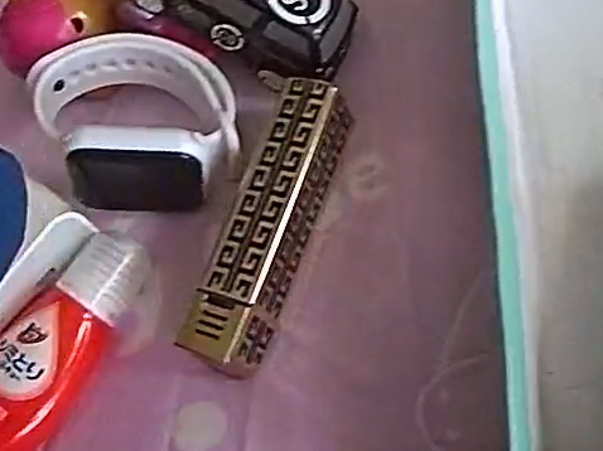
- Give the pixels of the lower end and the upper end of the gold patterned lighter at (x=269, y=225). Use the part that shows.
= (x=210, y=368) and (x=326, y=81)
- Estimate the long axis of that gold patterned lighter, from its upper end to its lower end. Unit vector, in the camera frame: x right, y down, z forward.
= [-0.34, 0.90, -0.28]
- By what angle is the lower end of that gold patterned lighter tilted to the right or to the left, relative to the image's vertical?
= 22 degrees left
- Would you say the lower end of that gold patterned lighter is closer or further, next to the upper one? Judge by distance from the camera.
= closer
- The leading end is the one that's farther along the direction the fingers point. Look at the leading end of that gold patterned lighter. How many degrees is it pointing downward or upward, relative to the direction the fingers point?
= 35 degrees up
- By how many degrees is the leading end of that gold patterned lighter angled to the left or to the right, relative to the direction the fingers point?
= 22 degrees right
